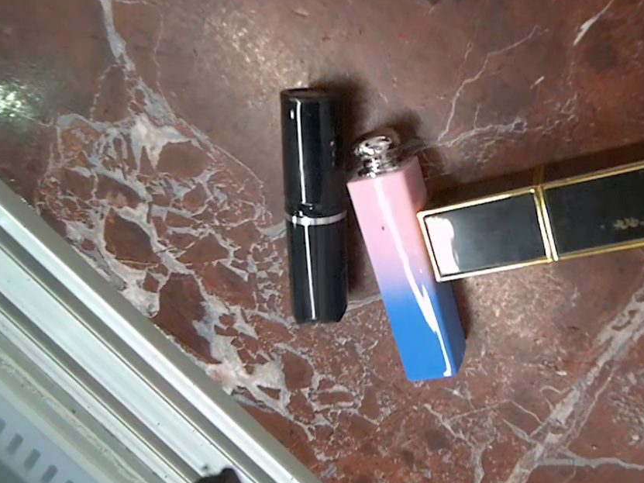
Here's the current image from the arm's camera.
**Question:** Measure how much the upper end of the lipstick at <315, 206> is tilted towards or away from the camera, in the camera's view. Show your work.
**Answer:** Ends: upper <308, 88>; lower <322, 323>
Axis, lower to upper (right, down, forward): [-0.06, -0.94, -0.34]
Result: towards by 17°

